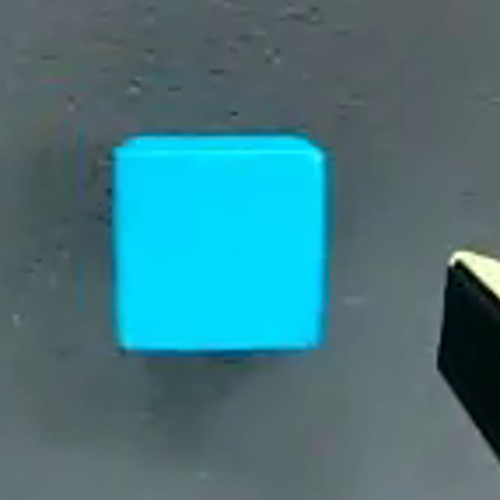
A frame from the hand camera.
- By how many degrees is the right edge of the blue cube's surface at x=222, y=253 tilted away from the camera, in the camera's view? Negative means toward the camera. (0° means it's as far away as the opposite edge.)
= 2
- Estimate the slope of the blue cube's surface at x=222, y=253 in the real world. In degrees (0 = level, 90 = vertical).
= 3 degrees
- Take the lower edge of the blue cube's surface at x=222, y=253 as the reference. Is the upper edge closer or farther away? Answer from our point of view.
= closer
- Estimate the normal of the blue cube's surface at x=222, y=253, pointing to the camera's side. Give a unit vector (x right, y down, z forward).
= x=0.08, y=0.17, z=-0.98
